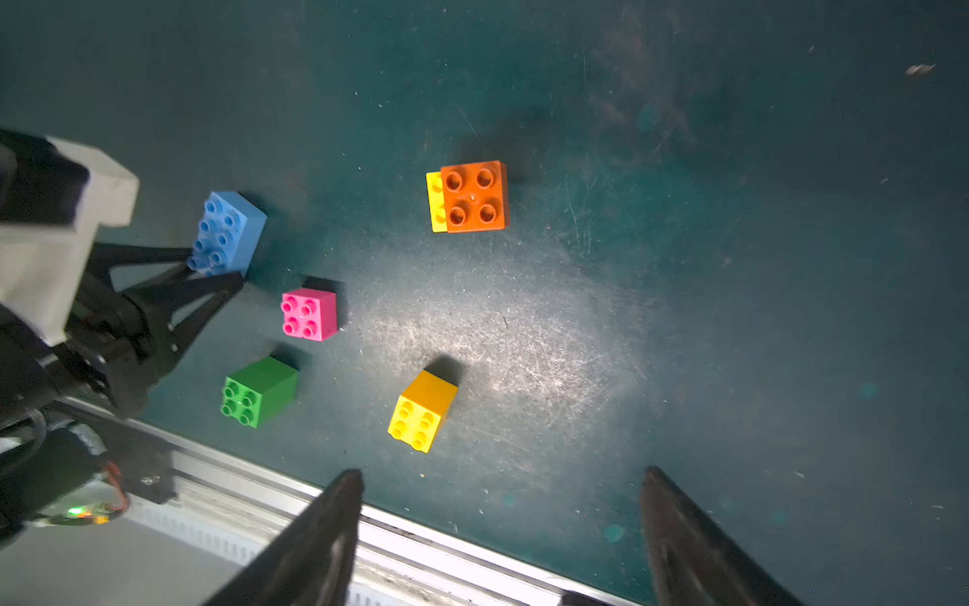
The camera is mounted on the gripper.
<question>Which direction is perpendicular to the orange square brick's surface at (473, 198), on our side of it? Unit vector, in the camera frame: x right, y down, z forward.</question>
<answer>x=-0.18, y=0.24, z=-0.95</answer>
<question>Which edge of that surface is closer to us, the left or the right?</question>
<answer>Right</answer>
